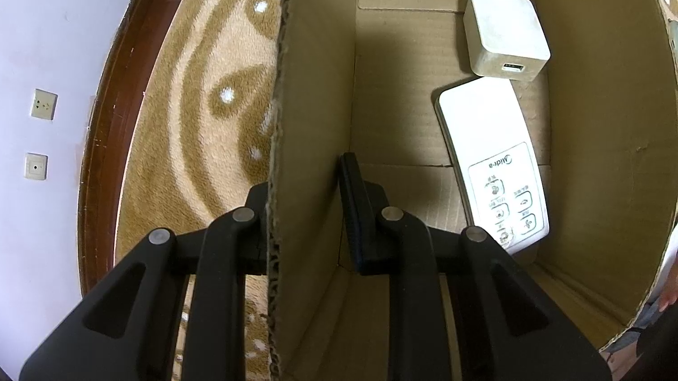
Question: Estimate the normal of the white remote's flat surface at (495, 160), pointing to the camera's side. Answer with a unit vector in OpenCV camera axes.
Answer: x=-0.18, y=0.11, z=-0.98

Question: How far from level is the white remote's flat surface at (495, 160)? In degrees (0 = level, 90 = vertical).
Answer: 1 degree.

